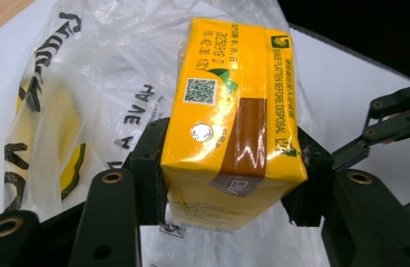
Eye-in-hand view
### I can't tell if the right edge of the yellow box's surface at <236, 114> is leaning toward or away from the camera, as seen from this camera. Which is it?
away

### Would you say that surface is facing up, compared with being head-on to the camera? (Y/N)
Y

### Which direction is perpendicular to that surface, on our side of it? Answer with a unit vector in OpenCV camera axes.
x=0.09, y=-0.42, z=-0.90

